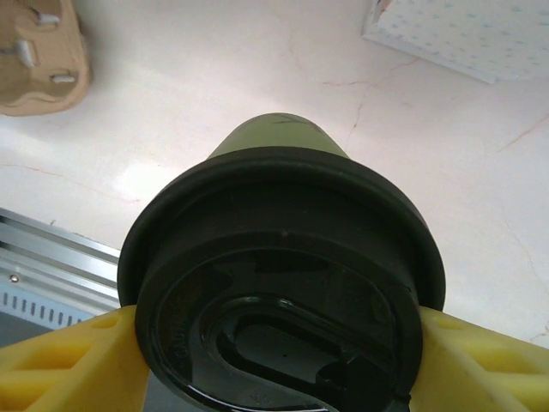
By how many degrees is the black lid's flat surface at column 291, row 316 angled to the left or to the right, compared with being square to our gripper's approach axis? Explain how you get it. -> Normal (right, down, forward): x=-0.04, y=0.38, z=-0.92
Fingers: x=0.01, y=-0.45, z=0.89
Result: 2 degrees left
